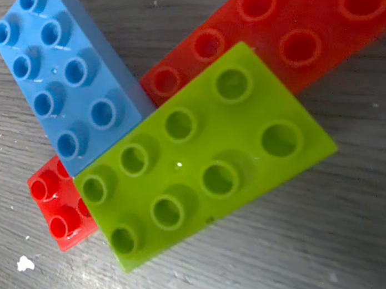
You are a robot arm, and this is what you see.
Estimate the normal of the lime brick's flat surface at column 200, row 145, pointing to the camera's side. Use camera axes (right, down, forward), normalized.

(-0.21, 0.07, -0.98)

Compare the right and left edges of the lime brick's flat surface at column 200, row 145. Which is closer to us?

the right edge

